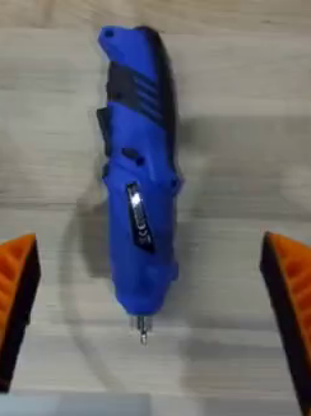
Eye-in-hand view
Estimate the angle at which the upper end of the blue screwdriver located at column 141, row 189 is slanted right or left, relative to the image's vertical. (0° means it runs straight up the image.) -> 0°
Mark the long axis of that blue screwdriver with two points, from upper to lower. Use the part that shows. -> column 142, row 27 and column 141, row 343
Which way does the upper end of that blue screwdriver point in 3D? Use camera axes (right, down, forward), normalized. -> [0.01, -1.00, -0.02]
